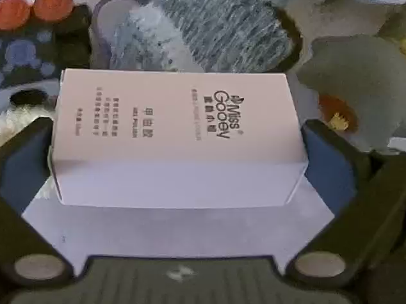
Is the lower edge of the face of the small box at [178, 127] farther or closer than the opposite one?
Closer.
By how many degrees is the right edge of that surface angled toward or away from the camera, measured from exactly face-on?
Away by 6°.
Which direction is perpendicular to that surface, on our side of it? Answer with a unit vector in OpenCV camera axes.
(0.12, -0.55, -0.83)
